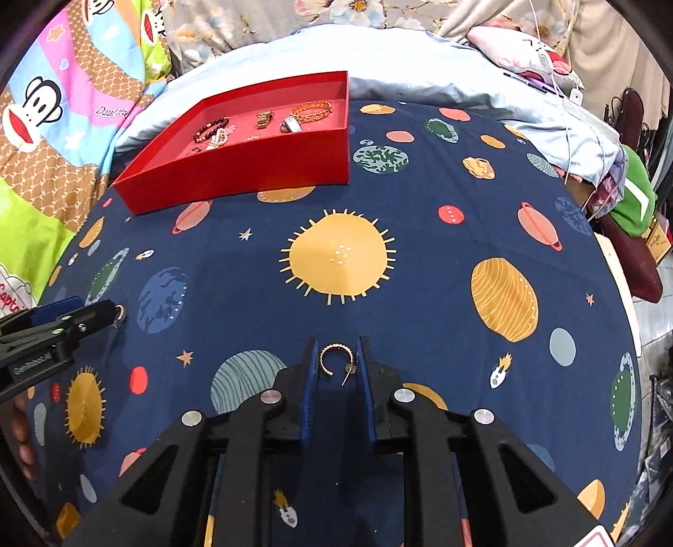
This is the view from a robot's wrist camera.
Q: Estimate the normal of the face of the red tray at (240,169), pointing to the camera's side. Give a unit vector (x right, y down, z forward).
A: x=-0.04, y=0.84, z=-0.54
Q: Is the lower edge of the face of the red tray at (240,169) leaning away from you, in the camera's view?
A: Yes.
